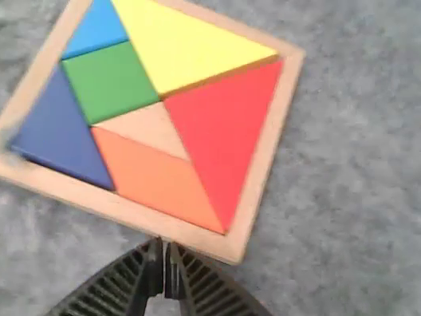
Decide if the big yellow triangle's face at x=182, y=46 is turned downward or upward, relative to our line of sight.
upward
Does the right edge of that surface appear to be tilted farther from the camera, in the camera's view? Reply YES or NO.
YES
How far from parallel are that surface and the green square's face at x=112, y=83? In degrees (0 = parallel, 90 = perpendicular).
1°
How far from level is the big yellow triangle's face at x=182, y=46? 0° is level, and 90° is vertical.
2°
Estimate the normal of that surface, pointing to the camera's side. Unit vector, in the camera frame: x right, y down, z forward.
[0.19, -0.37, -0.91]
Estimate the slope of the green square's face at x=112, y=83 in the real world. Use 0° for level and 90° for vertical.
3°
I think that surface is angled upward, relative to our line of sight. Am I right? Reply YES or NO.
YES
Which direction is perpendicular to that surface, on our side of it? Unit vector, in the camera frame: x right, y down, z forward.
[0.17, -0.38, -0.91]
